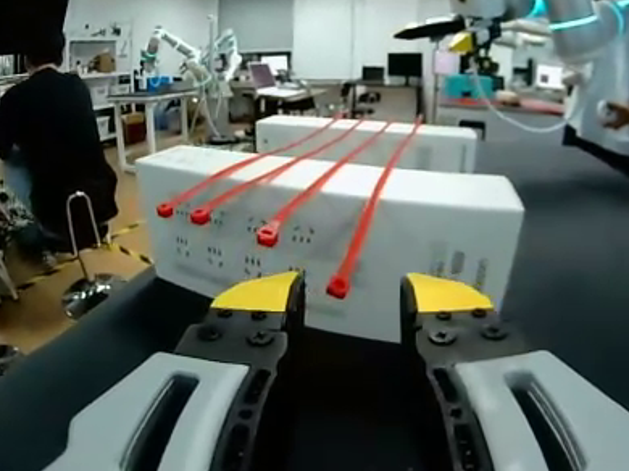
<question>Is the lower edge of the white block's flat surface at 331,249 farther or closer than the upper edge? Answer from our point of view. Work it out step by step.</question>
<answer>Normal (right, down, forward): x=-0.35, y=0.45, z=-0.82
Result: Farther.</answer>
